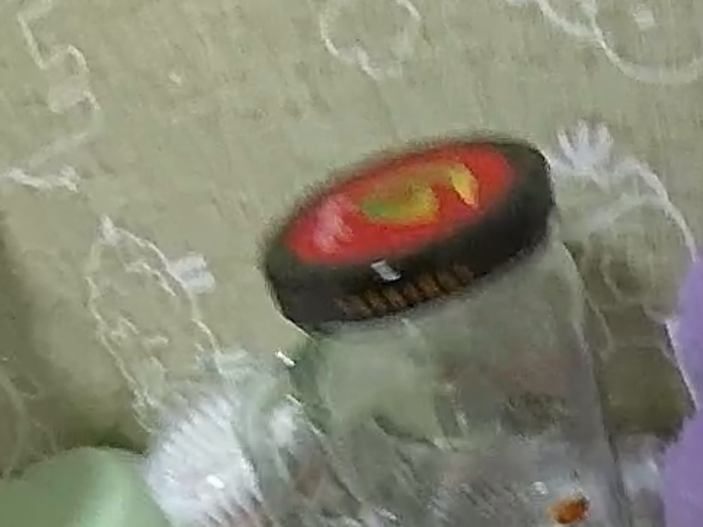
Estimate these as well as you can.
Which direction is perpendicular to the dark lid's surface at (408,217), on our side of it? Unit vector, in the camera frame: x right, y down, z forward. x=-0.36, y=-0.81, z=-0.47
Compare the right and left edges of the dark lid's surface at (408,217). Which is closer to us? The right edge.
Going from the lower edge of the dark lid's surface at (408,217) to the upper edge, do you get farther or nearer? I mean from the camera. Farther.
